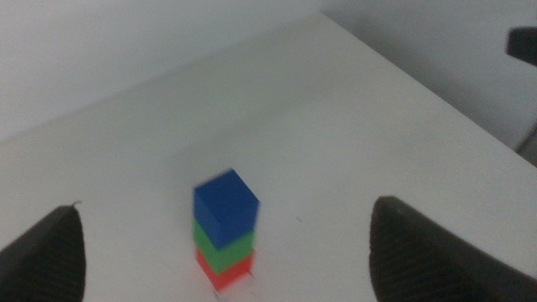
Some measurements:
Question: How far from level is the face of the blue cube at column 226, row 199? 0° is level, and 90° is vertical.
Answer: 3 degrees

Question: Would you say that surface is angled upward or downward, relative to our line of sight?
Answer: Upward

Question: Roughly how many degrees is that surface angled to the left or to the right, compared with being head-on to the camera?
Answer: To the right by 3 degrees

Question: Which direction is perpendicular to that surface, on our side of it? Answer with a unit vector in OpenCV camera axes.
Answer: [0.11, -0.58, -0.80]

